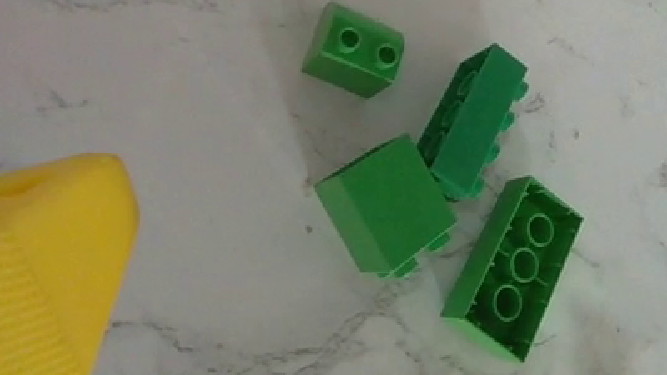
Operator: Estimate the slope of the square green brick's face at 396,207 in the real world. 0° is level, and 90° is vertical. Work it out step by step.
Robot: Normal (right, down, forward): x=0.28, y=-0.10, z=-0.95
Up: x=0.30, y=-0.10, z=-0.95
Result: 1°
